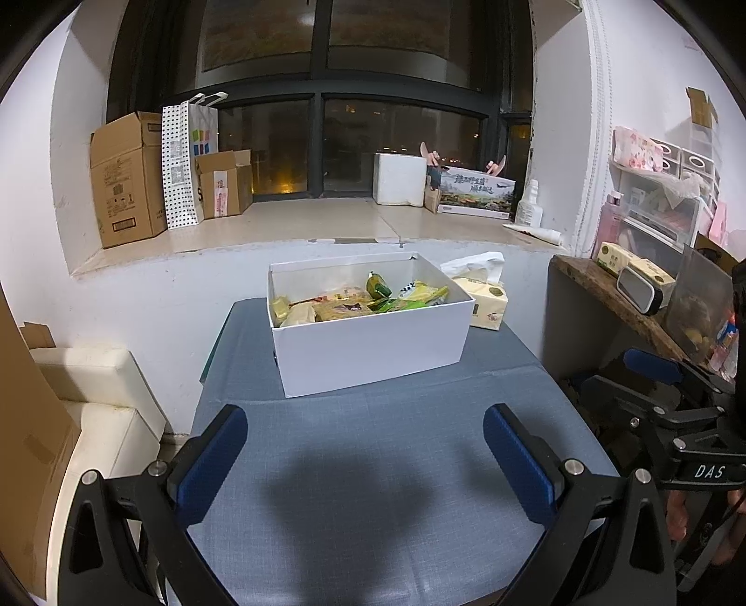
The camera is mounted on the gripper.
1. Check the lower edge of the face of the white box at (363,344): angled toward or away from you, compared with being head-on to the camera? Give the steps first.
Normal (right, down, forward): (0.32, 0.49, -0.81)
Result: away from me
